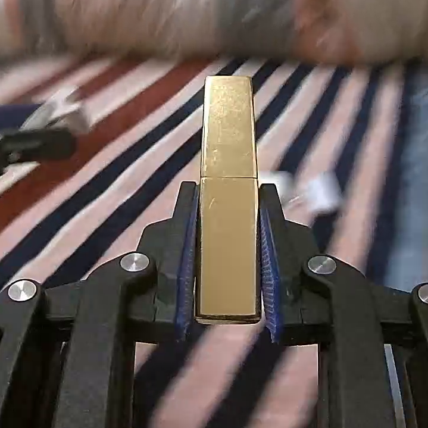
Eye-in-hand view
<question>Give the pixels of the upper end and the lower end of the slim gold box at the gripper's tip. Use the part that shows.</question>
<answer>(229, 75) and (227, 324)</answer>
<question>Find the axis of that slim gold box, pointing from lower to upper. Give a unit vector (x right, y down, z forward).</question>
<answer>[0.02, -0.95, 0.31]</answer>
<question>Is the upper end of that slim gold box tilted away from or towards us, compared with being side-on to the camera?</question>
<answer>Away.</answer>
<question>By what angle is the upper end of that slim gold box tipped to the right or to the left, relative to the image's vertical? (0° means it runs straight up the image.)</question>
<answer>0°.</answer>
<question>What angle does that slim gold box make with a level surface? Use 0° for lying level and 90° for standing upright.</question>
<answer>26°.</answer>
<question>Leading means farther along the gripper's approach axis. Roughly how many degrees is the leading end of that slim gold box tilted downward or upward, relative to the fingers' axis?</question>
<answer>39° up.</answer>
